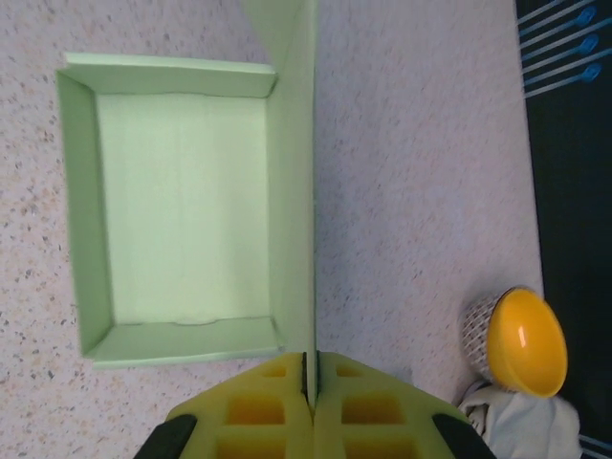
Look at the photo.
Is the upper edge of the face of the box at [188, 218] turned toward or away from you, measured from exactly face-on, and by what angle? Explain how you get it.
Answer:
Normal (right, down, forward): [0.24, 0.12, -0.96]
Result: 5 degrees toward
